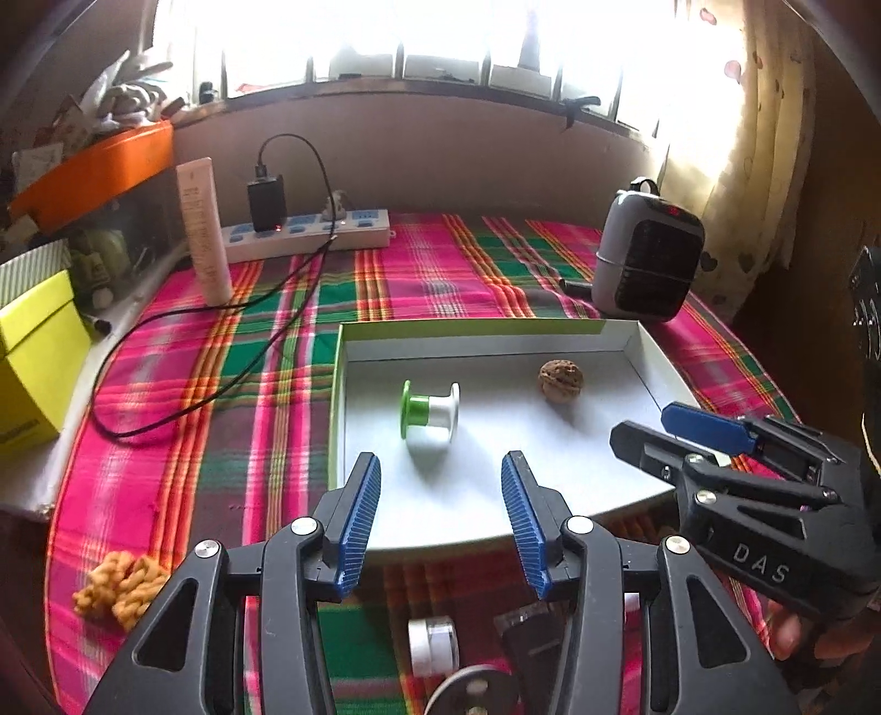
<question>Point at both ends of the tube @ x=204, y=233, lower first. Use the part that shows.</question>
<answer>x=220, y=305 and x=195, y=160</answer>
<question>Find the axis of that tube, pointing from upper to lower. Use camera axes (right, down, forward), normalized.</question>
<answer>[-0.07, 0.80, 0.60]</answer>
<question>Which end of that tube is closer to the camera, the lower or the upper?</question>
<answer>Upper.</answer>
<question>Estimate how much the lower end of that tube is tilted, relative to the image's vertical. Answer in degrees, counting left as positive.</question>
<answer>-10</answer>
